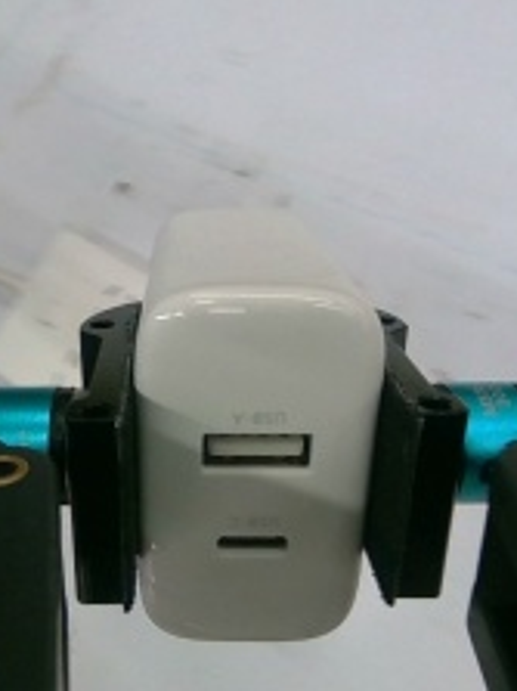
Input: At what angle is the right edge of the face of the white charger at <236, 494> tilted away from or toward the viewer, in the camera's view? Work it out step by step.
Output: Normal (right, down, forward): (0.12, 0.35, -0.93)
Result: 5° away from the viewer
